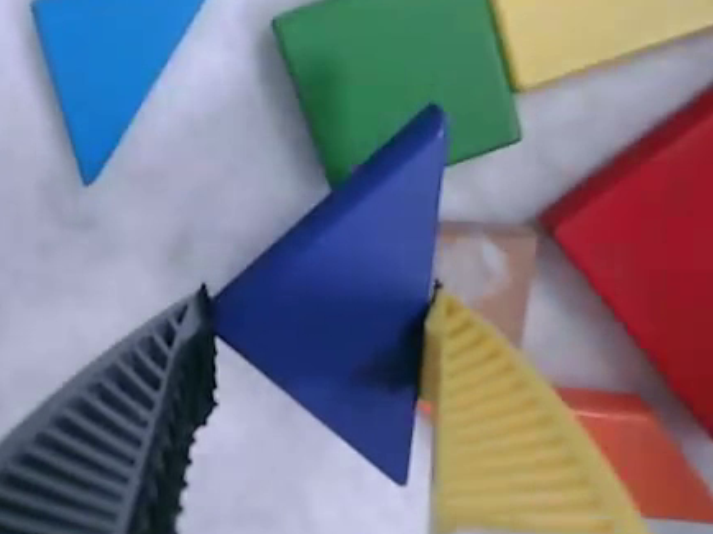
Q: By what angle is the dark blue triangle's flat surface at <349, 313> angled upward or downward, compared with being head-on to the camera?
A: Down by 33°
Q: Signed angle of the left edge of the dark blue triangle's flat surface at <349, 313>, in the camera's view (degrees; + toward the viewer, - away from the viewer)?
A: 8
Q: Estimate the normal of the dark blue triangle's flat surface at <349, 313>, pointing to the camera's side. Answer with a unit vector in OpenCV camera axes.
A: [0.12, 0.49, -0.86]
